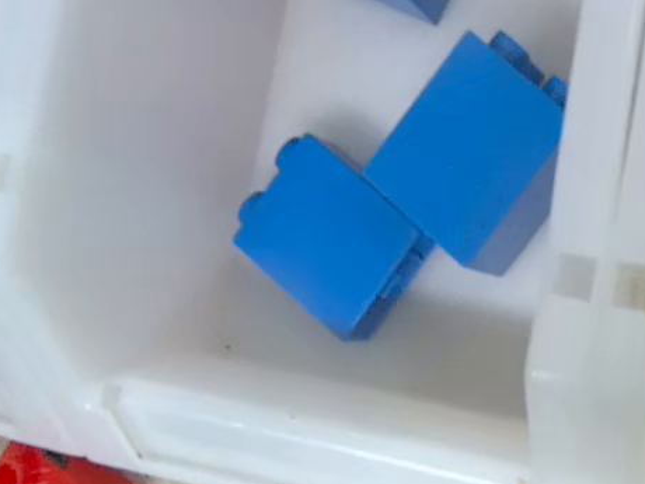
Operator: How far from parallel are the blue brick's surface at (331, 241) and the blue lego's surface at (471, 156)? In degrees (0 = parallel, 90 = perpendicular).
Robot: 4°
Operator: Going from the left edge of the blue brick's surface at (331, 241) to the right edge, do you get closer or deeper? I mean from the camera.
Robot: Closer
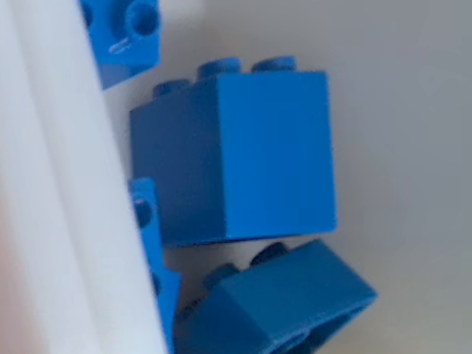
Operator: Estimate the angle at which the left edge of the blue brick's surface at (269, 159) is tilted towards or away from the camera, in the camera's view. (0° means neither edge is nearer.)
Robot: Towards by 43°
